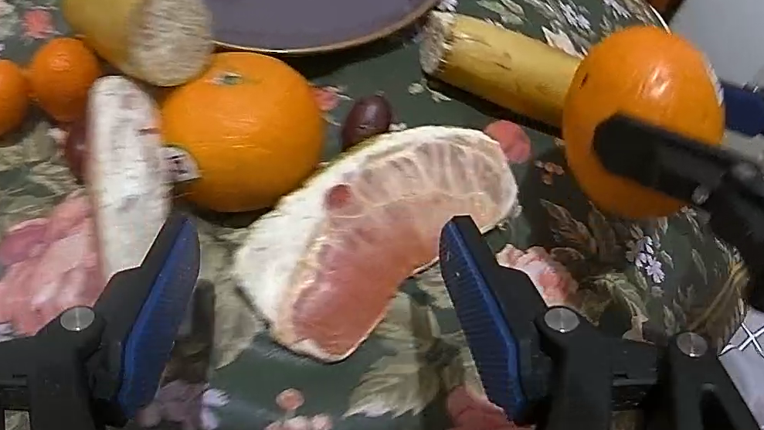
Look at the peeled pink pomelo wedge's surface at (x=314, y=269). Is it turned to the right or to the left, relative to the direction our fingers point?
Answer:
To the right.
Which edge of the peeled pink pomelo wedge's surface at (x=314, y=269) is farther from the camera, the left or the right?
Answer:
The right edge.
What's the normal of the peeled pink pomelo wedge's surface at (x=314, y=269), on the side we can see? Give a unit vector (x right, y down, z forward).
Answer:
(0.41, -0.16, -0.90)
